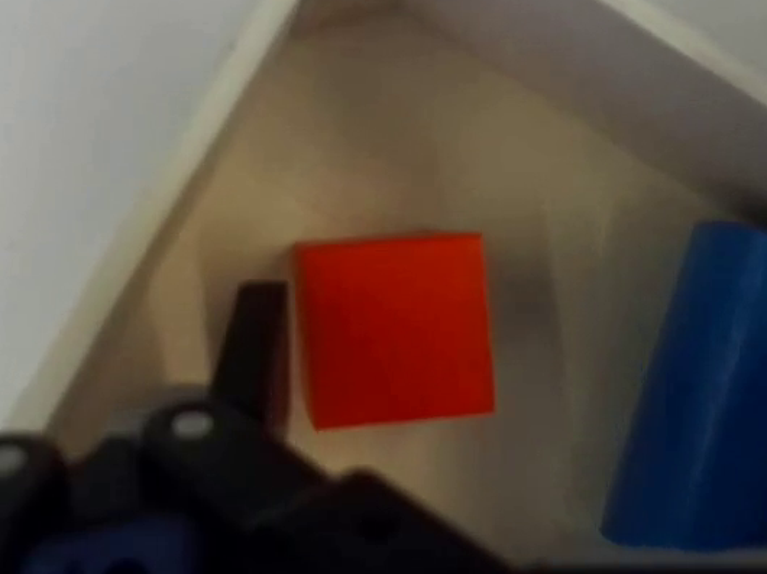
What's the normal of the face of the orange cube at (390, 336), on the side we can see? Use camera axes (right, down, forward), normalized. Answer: [0.09, 0.07, -0.99]
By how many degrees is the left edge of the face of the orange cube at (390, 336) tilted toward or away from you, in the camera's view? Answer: 6 deg toward.
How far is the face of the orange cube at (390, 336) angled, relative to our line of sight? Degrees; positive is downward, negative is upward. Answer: 7
